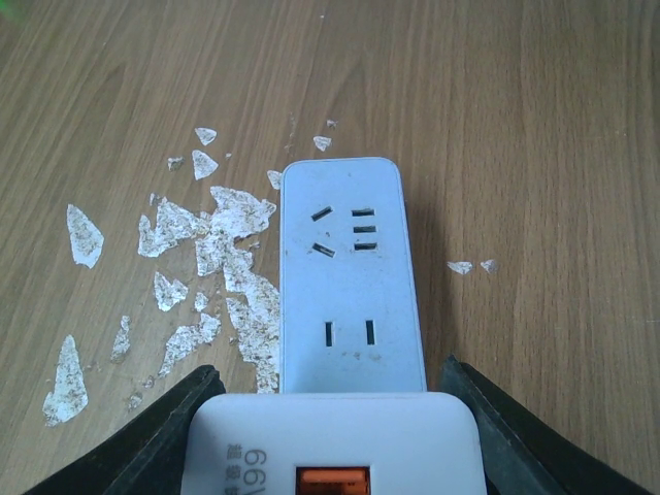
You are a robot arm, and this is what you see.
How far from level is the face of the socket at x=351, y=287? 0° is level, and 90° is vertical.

2°

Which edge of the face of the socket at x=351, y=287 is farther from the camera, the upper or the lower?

The upper edge

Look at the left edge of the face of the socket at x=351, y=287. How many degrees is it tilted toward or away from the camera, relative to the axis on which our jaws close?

Away from the camera by 4°

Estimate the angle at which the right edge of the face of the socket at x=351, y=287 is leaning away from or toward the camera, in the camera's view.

Toward the camera by 2°

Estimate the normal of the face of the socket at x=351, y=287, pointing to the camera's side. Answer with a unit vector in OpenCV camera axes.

[-0.09, -0.38, -0.92]

